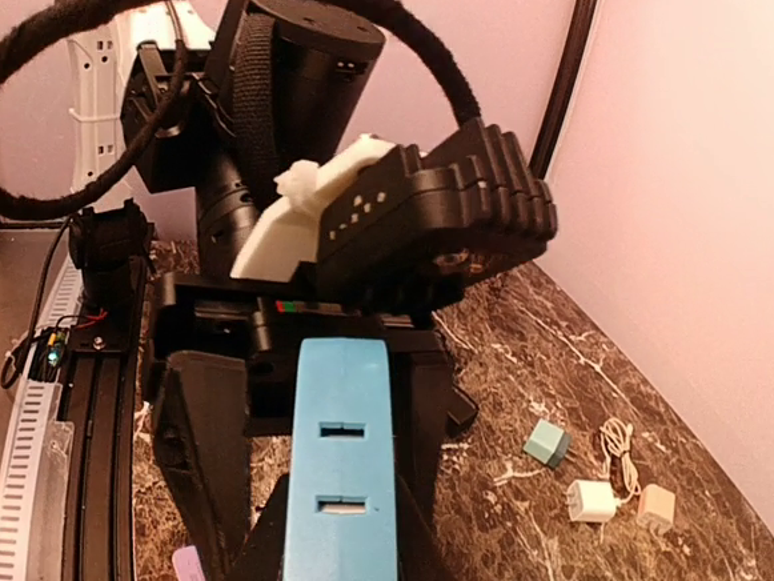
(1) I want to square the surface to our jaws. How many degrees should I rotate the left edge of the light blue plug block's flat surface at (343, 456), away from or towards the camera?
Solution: Turn it 2° away from the camera.
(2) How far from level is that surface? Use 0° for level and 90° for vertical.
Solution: 15°.
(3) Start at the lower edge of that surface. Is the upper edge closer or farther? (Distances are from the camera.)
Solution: Farther.
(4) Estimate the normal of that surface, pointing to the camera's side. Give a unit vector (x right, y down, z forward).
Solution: (0.10, -0.69, -0.72)
